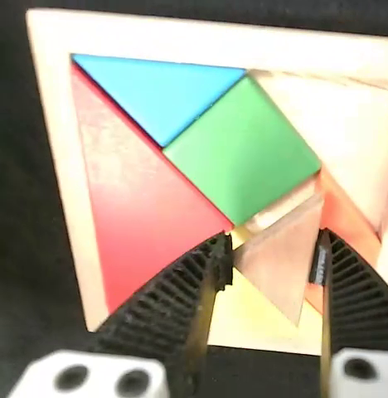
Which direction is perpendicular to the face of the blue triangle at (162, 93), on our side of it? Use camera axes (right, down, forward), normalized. (-0.20, 0.46, -0.86)
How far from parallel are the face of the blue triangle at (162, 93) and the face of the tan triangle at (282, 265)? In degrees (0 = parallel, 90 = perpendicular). 7 deg
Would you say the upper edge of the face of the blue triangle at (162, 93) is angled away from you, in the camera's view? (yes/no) no
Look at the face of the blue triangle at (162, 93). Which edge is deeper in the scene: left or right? left
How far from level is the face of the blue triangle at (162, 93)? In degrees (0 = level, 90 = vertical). 2 deg
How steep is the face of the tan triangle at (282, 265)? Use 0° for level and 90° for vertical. 8 deg
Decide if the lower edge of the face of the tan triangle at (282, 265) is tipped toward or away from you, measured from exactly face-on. away
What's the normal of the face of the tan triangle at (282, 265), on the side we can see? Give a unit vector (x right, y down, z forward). (-0.14, 0.38, -0.92)
